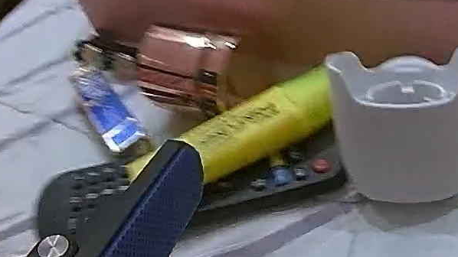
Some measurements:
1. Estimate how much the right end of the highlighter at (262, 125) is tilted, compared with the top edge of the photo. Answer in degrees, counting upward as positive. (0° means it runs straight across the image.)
27
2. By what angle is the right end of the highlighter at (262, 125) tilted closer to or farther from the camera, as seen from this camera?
4° farther from the camera
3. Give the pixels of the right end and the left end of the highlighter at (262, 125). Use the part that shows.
(334, 87) and (190, 162)
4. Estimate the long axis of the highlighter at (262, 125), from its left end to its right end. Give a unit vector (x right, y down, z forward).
(0.89, -0.46, 0.01)
